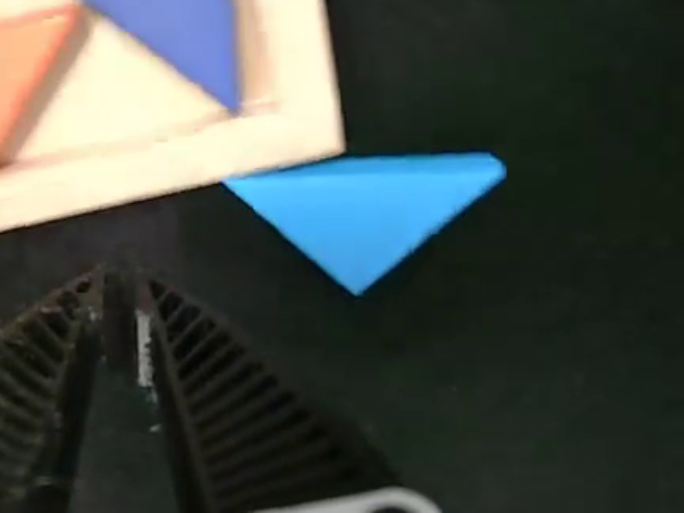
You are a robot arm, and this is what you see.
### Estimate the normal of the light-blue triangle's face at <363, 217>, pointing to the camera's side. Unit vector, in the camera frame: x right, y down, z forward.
(0.09, 0.54, -0.84)

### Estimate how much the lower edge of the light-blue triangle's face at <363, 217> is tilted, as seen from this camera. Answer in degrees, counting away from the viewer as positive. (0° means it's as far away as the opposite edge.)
30

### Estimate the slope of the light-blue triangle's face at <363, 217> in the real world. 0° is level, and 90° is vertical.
7°.

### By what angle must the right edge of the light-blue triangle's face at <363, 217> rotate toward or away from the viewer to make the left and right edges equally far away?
Turn it 8° toward the viewer.

